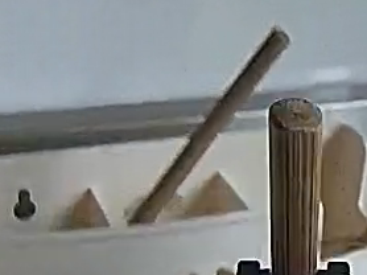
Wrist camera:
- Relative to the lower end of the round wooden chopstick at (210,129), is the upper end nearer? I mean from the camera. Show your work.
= Ends: upper (284,31); lower (135,227)
Axis, lower to upper (right, down, forward): x=0.55, y=-0.73, z=-0.41
Result: yep
